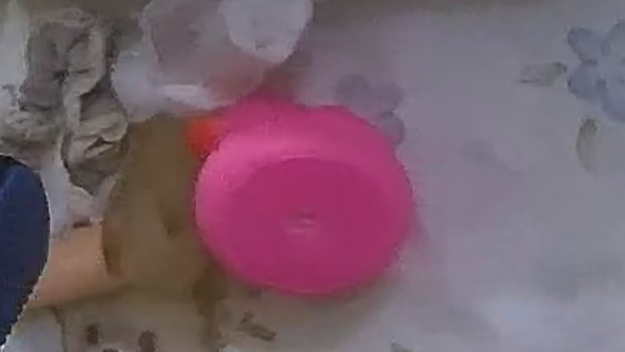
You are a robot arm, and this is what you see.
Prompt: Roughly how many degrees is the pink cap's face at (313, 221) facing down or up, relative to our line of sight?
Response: down by 32 degrees

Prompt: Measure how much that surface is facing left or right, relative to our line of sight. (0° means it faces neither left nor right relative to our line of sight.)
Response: right by 6 degrees

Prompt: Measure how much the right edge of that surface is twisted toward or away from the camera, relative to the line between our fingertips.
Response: away by 10 degrees

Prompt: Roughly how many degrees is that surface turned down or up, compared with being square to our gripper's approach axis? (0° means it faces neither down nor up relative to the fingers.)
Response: up by 2 degrees

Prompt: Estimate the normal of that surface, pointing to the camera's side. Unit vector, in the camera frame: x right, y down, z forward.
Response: x=0.08, y=0.49, z=-0.87

